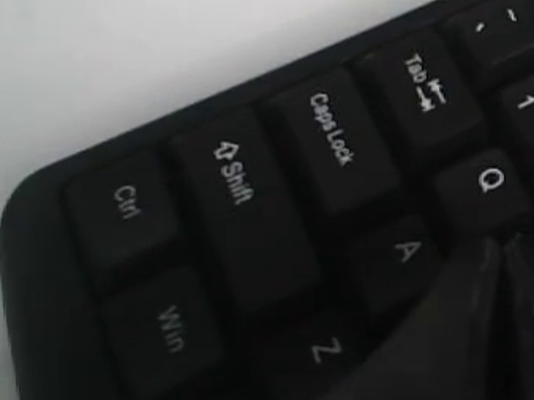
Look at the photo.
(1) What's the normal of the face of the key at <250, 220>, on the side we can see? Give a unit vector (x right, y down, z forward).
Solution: (-0.25, -0.33, -0.91)
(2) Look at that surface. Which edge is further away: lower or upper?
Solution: Upper
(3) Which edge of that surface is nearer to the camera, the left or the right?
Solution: Right
